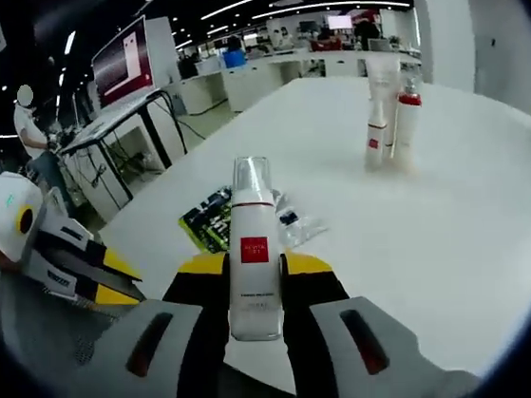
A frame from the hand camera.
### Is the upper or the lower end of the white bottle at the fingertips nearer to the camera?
Lower.

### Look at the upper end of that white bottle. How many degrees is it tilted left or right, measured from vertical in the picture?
2 degrees left.

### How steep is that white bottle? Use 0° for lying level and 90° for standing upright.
18 degrees.

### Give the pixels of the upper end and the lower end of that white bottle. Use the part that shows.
column 250, row 157 and column 258, row 340

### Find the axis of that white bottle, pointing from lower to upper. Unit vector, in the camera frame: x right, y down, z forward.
(-0.07, -0.87, 0.48)

